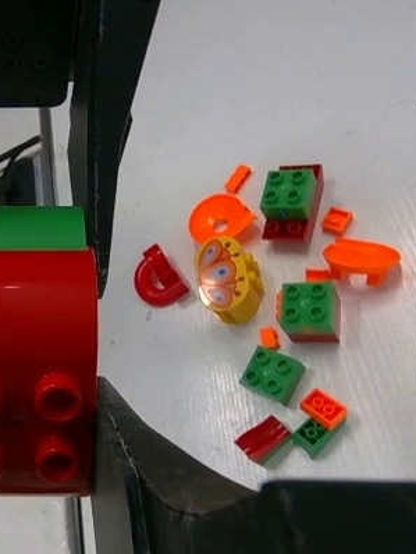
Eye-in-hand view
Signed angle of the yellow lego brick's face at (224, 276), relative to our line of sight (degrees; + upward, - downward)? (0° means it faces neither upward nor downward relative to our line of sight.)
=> 24
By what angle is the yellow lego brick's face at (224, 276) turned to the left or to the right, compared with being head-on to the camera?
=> left by 18°
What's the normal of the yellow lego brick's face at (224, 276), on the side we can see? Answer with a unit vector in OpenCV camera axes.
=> (-0.31, -0.39, -0.87)
